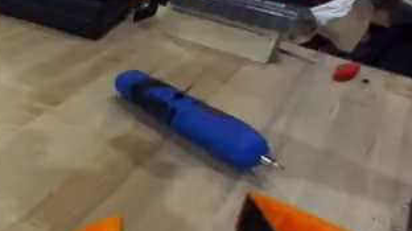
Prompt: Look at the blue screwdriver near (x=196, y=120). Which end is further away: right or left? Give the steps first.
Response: Ends: right (x=280, y=169); left (x=118, y=75)
Axis, left to right (right, down, forward): [0.76, 0.47, -0.45]
Result: left

